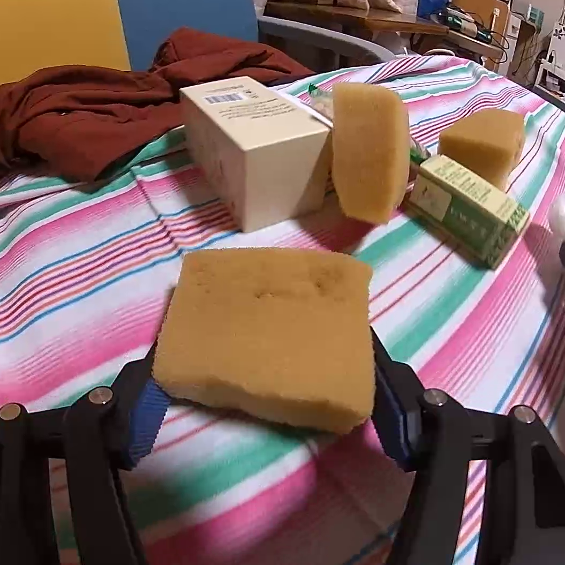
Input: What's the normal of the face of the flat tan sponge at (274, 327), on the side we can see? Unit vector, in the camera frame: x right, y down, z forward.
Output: [-0.05, -0.65, -0.76]
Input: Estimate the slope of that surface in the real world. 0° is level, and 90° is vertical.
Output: 7°
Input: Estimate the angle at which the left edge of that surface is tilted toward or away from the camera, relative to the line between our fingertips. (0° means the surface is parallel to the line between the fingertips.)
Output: 6° away from the camera
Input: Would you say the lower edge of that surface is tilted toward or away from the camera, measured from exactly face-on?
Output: toward the camera
